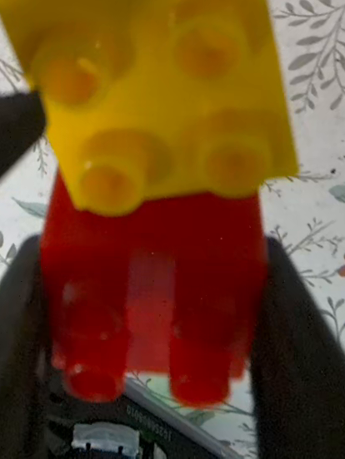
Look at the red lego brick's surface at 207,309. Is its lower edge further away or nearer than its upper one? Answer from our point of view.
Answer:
Further away
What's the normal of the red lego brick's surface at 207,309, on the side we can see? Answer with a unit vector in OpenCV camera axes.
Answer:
(0.03, 0.58, -0.81)
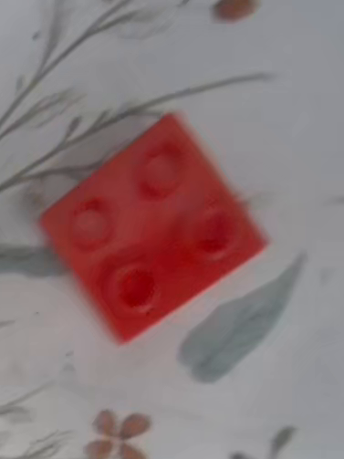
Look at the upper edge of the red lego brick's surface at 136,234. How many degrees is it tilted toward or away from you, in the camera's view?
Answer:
5° away
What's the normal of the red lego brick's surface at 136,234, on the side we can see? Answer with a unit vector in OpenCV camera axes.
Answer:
(0.10, -0.09, -0.99)
